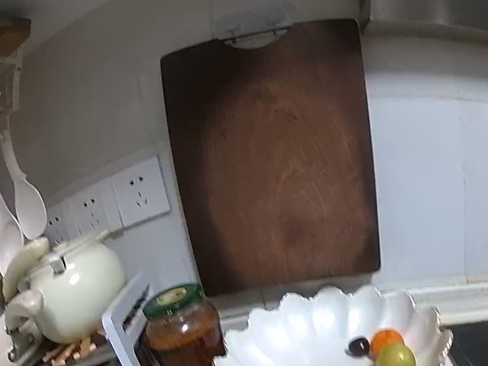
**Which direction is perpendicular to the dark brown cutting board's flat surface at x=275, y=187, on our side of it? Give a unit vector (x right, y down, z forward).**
(-0.17, 0.07, -0.98)

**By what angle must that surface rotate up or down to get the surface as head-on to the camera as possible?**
Turn it up by 5 degrees

